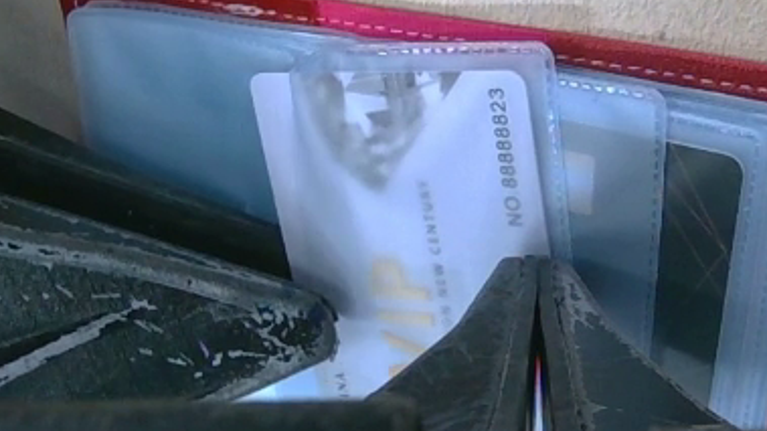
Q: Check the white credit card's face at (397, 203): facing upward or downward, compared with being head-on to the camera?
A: down
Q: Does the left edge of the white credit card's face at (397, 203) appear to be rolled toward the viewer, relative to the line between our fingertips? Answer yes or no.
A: no
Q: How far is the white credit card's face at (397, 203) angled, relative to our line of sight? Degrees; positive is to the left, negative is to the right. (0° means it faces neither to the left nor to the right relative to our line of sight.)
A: 29
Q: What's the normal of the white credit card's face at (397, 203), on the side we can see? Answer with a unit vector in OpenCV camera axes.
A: x=-0.45, y=0.44, z=-0.78
